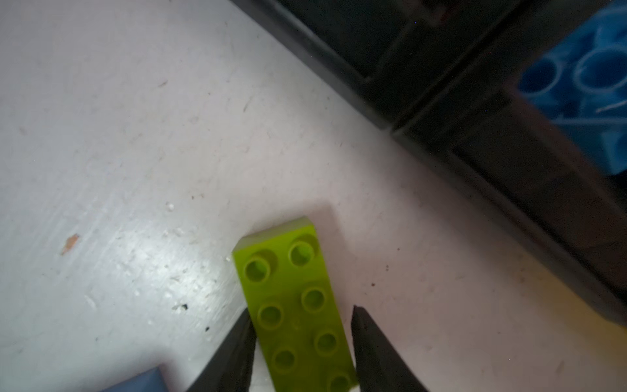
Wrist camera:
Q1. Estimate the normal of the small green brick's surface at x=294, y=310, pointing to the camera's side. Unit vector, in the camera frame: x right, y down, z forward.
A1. x=0.13, y=0.04, z=-0.99

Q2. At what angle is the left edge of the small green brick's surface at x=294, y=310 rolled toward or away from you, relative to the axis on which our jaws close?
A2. toward by 4 deg

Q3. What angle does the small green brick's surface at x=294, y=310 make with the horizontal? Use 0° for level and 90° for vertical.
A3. 2 deg

